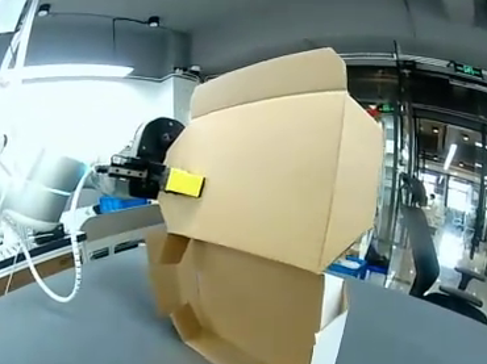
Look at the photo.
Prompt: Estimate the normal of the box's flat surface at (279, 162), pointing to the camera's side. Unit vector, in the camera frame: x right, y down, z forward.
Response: (-0.70, -0.18, -0.69)

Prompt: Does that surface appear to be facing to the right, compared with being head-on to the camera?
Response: No

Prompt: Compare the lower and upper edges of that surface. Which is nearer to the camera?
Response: The lower edge

